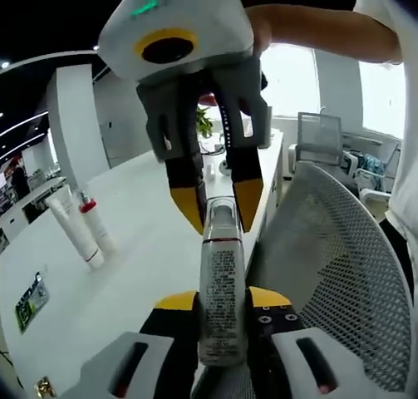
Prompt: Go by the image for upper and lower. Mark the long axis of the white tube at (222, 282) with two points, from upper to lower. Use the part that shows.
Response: (220, 197) and (224, 366)

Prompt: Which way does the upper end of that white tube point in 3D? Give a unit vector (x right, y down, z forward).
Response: [0.03, -0.72, 0.70]

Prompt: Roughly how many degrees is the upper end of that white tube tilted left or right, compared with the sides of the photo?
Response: left by 1 degree

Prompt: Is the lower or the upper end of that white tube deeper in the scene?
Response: upper

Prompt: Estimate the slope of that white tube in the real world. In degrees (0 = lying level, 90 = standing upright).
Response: 18 degrees

